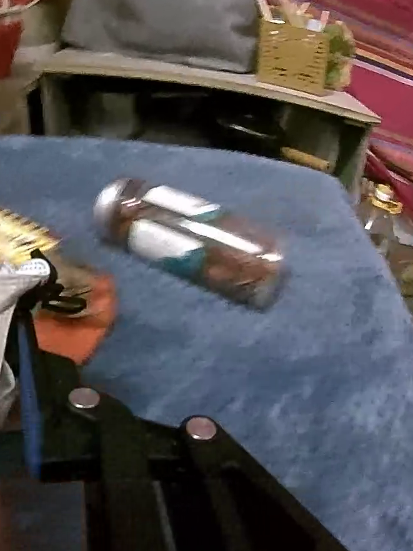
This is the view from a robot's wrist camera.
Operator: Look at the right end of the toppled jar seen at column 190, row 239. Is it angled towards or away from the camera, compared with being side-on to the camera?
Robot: Towards.
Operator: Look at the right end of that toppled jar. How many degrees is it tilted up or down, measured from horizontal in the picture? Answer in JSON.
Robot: {"direction": "down", "degrees": 25}
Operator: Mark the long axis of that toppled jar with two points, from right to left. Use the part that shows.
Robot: column 281, row 283 and column 97, row 198
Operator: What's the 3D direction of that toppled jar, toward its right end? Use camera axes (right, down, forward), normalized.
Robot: x=0.90, y=0.43, z=-0.09
